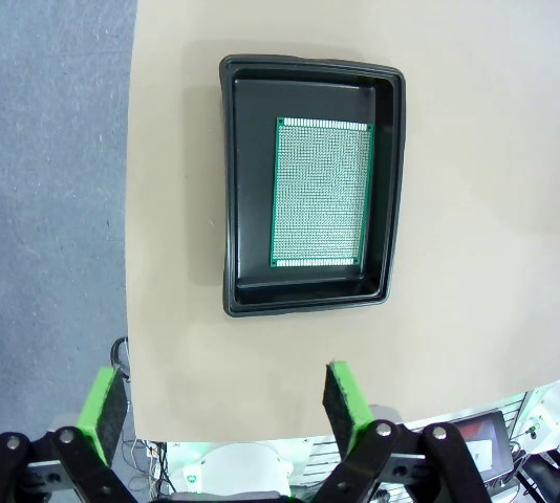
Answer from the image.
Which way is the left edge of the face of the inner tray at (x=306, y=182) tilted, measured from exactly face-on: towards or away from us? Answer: towards us
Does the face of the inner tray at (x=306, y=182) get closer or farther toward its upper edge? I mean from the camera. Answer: closer
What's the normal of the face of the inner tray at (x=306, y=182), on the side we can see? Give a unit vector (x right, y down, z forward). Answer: x=0.23, y=0.34, z=-0.91
